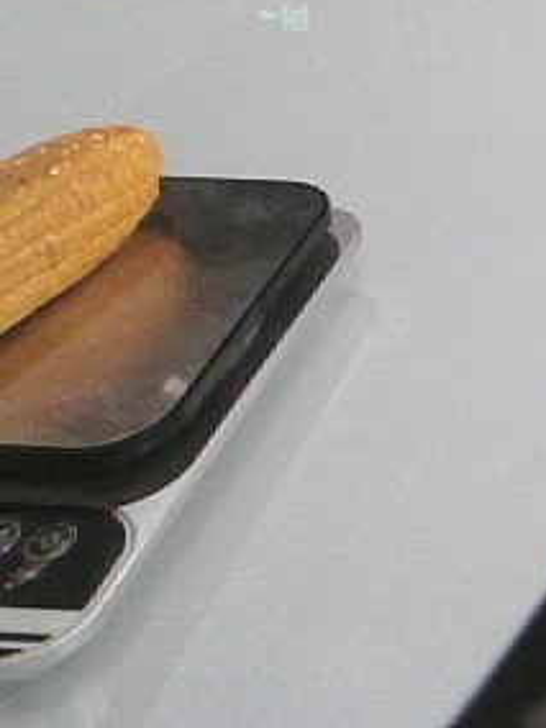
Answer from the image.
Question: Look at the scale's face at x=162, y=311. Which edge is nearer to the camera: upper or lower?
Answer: Lower

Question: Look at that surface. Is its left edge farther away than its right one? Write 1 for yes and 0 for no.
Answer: 1

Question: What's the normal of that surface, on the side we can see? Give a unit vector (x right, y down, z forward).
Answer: (-0.17, -0.80, -0.57)

